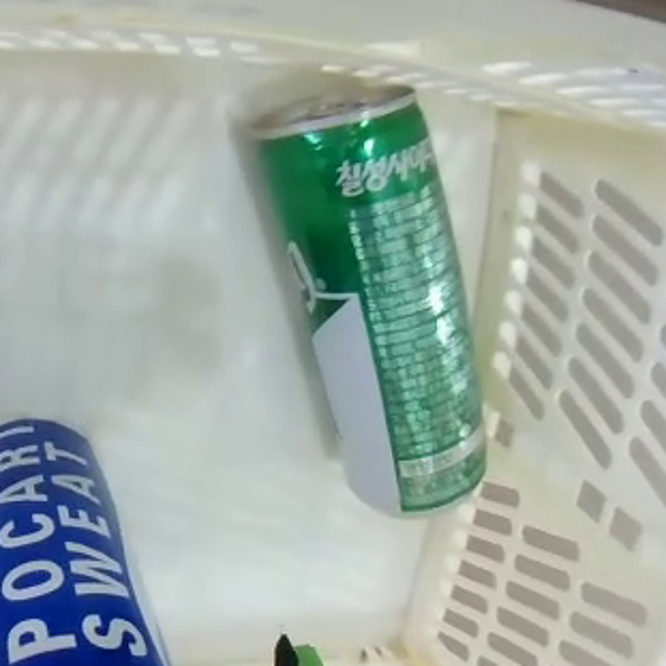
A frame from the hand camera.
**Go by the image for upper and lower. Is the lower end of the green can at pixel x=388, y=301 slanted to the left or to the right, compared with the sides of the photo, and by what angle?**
To the right by 14 degrees.

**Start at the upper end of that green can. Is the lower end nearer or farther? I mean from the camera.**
Farther.

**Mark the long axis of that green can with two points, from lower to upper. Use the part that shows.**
x=429, y=511 and x=329, y=96

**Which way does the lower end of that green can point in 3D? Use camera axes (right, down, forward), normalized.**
[0.23, 0.90, 0.38]

